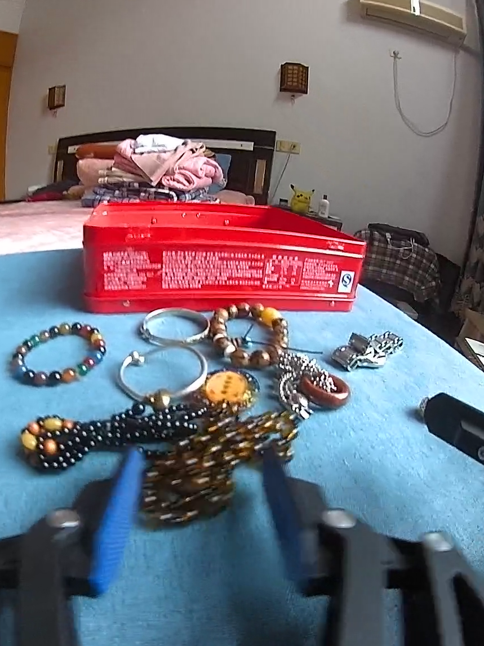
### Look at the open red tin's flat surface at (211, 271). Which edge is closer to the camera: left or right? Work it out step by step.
Normal (right, down, forward): x=0.31, y=0.39, z=-0.86
Result: Left

